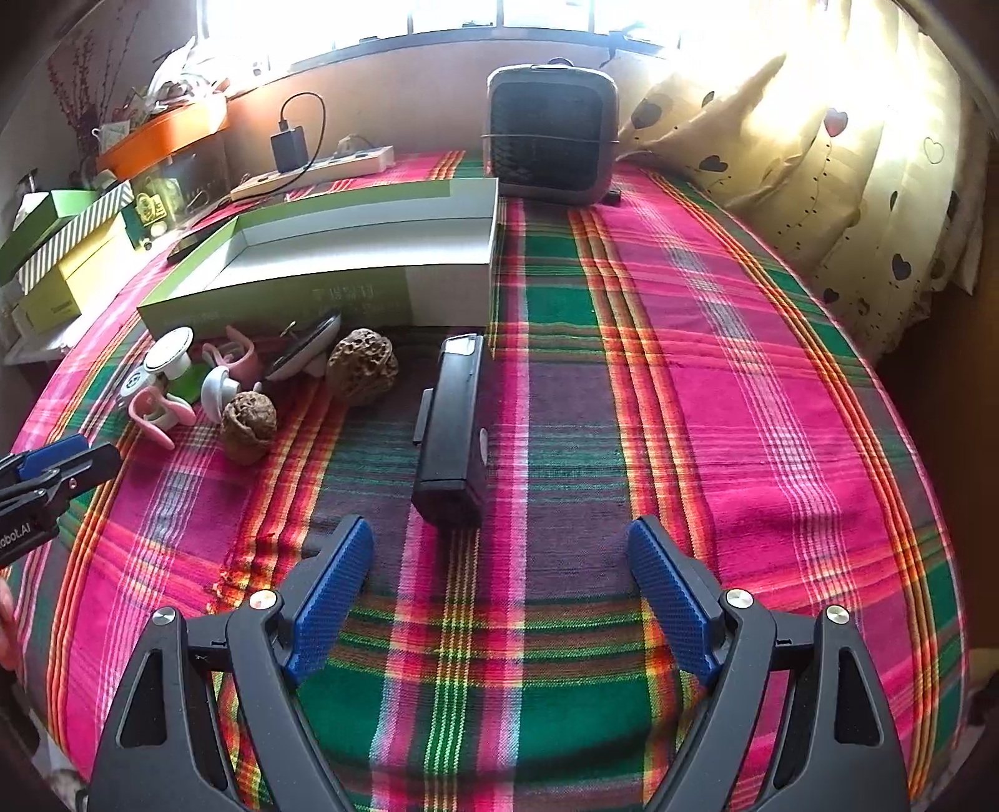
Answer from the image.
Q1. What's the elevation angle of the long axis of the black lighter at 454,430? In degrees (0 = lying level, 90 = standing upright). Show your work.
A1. Ends: lower 448,527; upper 462,333
Axis, upper to lower (right, down, forward): (0.00, 0.79, -0.61)
Up: (0.00, -0.66, -0.75)
Result: 3°

